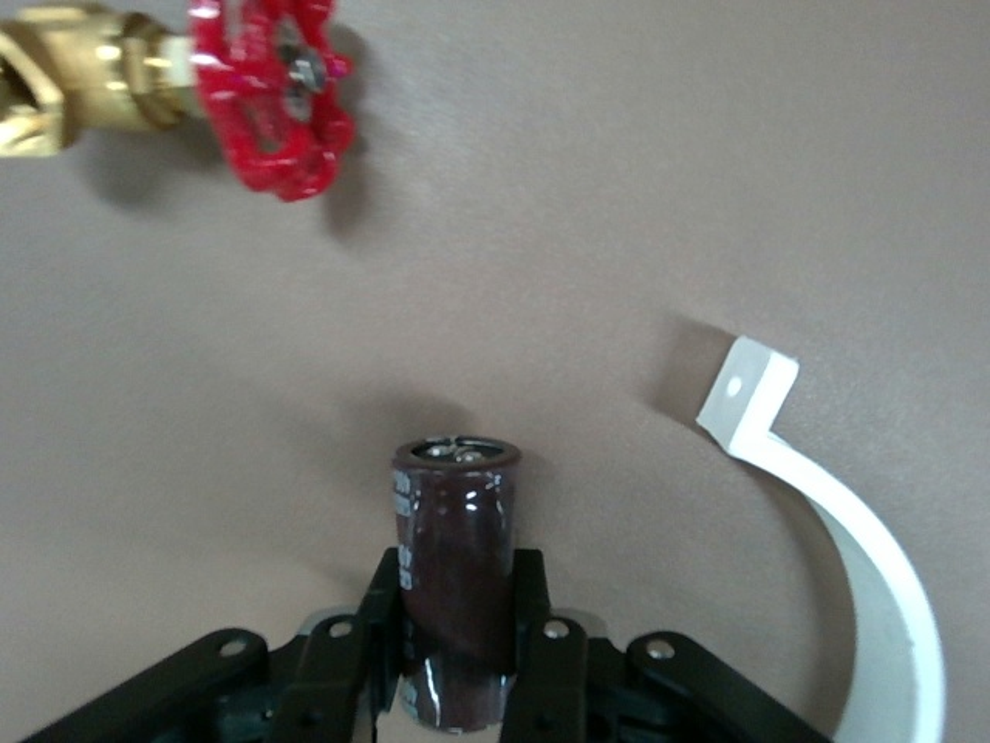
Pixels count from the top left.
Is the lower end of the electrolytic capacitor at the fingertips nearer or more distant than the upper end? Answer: More distant
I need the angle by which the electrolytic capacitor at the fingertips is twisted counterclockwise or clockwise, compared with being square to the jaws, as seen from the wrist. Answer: 0°
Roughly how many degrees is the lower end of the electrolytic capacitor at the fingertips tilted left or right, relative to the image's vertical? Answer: 1° right
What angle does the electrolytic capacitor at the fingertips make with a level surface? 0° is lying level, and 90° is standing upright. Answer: 4°
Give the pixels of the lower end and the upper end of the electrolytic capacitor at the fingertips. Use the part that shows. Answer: (461, 732) and (455, 436)
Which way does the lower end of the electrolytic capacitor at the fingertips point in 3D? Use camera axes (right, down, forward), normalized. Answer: [0.01, 1.00, 0.09]
